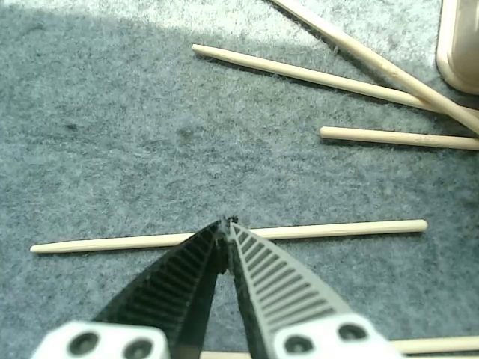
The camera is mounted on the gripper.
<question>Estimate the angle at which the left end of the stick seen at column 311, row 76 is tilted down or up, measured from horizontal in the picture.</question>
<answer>up by 14 degrees</answer>
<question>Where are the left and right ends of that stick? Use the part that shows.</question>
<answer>column 192, row 47 and column 442, row 107</answer>
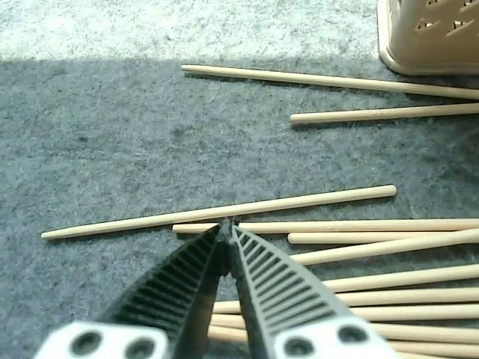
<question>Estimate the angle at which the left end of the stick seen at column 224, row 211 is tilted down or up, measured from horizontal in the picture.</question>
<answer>down by 7 degrees</answer>
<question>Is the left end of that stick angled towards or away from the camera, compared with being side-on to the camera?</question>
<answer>away from the camera</answer>
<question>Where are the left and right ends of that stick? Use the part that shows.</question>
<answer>column 41, row 235 and column 396, row 189</answer>
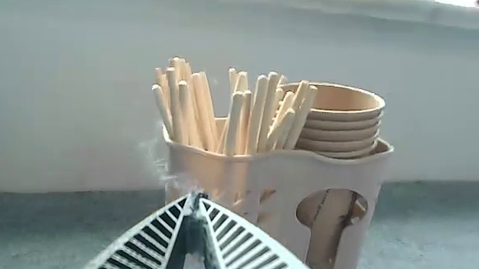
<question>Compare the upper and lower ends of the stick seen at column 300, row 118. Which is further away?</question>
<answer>the lower end</answer>
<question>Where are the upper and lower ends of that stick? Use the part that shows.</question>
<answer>column 314, row 86 and column 287, row 149</answer>
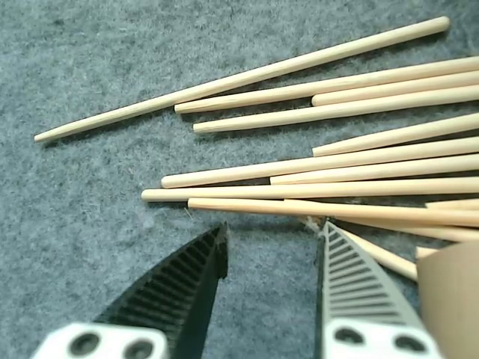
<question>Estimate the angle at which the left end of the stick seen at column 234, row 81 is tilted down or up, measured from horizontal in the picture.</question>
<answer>down by 16 degrees</answer>
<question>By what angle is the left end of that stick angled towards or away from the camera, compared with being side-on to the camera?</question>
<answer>away from the camera by 11 degrees</answer>
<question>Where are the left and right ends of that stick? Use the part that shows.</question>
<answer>column 34, row 138 and column 449, row 21</answer>
